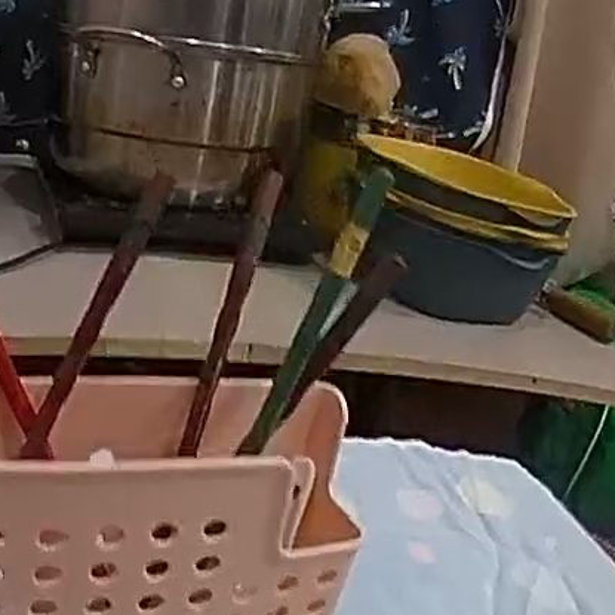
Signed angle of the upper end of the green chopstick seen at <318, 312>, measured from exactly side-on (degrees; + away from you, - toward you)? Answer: -3
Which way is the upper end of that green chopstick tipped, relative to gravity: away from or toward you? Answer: away
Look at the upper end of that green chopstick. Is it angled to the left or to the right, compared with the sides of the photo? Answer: right
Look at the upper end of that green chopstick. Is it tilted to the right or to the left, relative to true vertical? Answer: right
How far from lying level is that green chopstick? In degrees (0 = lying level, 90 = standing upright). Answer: 71°
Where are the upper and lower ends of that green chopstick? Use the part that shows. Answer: <386, 166> and <249, 460>
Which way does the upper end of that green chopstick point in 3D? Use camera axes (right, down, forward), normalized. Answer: [0.42, -0.90, -0.05]
